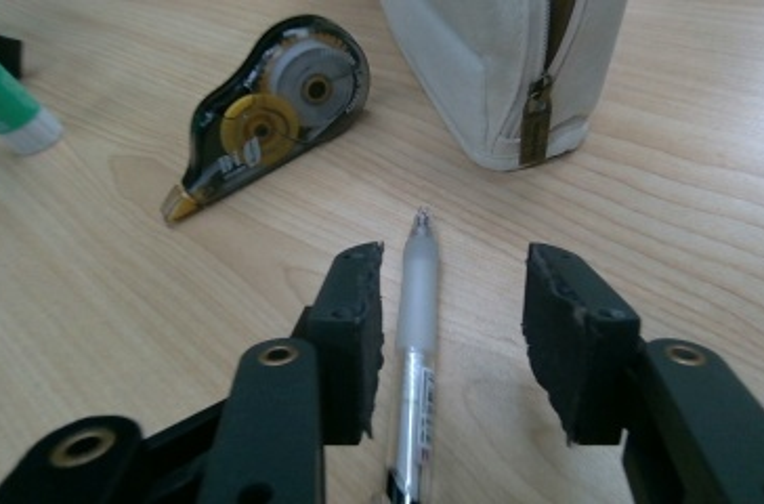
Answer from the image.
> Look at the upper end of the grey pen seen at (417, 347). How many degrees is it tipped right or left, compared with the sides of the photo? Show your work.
Ends: upper (423, 208); lower (410, 503)
Result: Right by 2 degrees.
